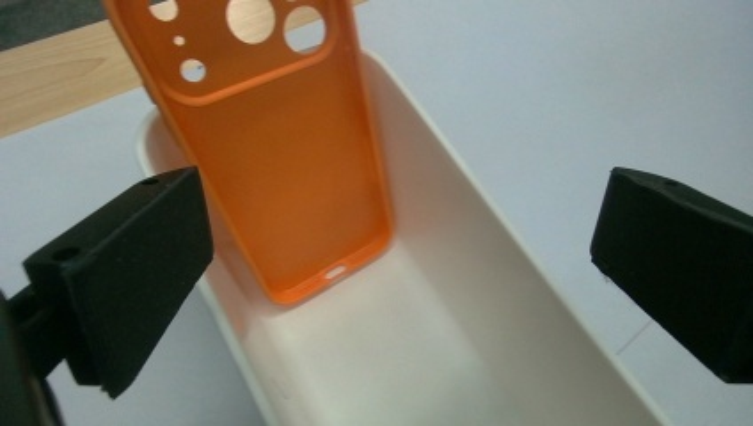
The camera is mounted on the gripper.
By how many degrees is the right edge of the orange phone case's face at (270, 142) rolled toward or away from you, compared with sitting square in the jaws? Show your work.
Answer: Normal (right, down, forward): [0.49, 0.49, -0.72]
Line between the fingertips: [1.00, 0.00, 0.00]
Result: Away by 30°.
